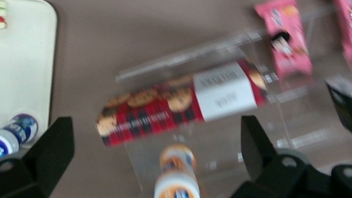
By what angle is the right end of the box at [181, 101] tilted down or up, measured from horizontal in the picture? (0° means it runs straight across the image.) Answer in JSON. {"direction": "up", "degrees": 16}
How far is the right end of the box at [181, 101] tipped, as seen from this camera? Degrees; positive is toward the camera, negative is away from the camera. 7
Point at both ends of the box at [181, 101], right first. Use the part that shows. [262, 78] and [96, 125]
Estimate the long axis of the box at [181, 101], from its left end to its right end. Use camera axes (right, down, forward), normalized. x=0.96, y=-0.26, z=-0.13
